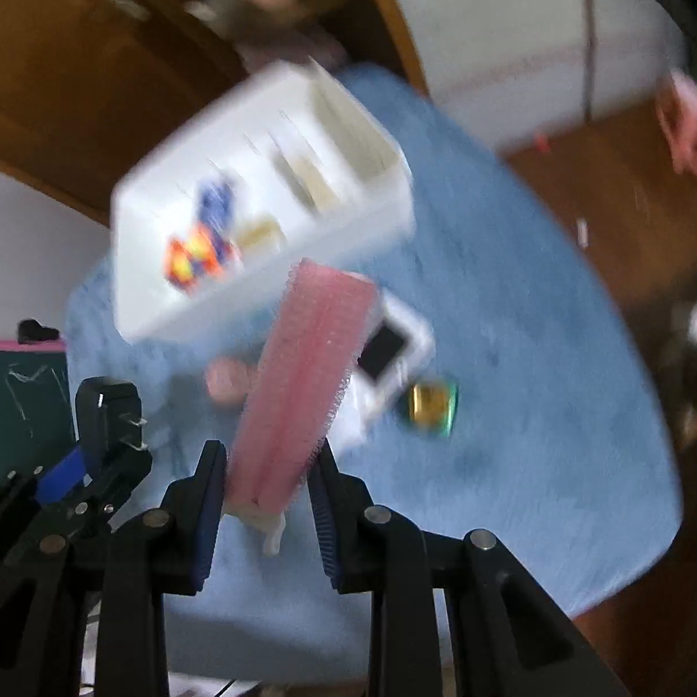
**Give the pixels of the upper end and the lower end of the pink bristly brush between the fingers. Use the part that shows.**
(340, 268) and (238, 542)

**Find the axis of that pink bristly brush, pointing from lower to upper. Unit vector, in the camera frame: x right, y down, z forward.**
[0.35, -0.93, -0.12]

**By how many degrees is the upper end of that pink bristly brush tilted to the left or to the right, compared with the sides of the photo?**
20° to the right

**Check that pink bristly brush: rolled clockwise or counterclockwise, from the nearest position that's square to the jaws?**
clockwise

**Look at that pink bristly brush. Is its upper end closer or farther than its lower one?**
closer

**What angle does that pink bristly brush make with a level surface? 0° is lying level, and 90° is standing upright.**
12°

